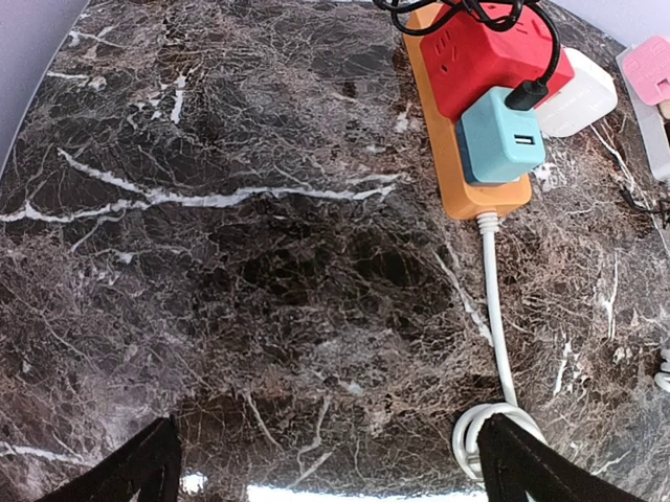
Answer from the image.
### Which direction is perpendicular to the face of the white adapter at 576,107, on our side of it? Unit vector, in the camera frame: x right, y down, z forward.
(-0.18, 0.96, -0.23)

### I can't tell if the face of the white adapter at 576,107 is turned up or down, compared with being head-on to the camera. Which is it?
Down.

